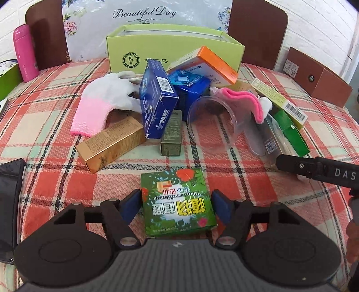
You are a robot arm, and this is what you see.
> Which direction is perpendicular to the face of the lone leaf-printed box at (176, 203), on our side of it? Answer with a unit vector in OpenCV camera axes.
[0.07, -0.61, -0.79]
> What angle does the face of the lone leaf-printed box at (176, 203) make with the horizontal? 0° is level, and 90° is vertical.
3 deg
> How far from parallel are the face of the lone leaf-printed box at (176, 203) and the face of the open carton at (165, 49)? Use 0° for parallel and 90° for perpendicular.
90 deg
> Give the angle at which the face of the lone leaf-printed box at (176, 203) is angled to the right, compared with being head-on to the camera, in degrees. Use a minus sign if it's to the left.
3
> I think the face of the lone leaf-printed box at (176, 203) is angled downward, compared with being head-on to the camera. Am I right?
no
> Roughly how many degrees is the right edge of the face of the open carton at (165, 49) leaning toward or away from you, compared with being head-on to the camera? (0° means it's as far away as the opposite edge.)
0 deg
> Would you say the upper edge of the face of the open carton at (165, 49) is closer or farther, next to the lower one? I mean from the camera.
closer
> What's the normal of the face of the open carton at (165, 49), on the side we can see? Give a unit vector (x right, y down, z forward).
[0.07, 0.79, -0.61]
